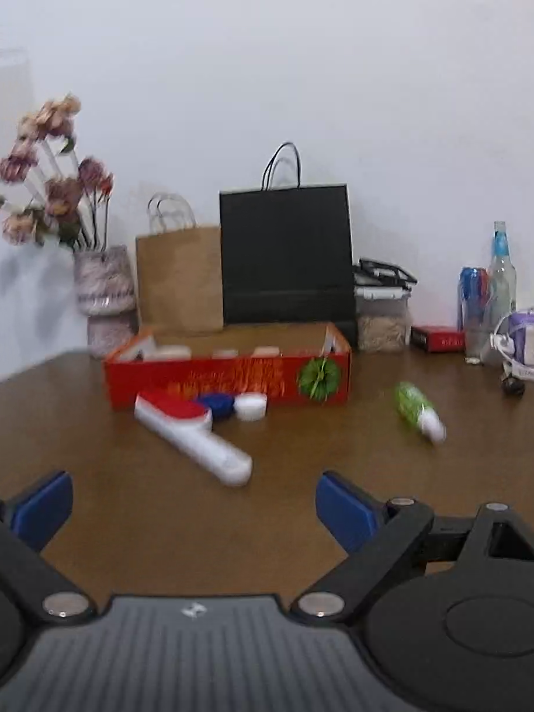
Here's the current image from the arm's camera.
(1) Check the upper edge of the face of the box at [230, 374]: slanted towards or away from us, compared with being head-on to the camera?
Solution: Towards.
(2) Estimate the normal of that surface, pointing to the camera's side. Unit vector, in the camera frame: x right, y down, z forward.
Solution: (-0.02, 0.26, -0.96)
